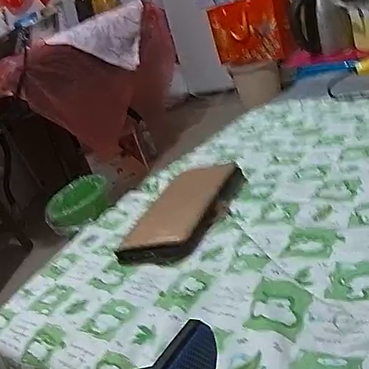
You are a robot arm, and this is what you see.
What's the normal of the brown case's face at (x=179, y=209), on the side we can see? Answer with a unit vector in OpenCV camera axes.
x=-0.32, y=-0.88, z=-0.34

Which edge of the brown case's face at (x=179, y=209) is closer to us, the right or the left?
right

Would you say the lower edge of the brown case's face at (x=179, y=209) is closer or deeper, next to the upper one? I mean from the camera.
closer

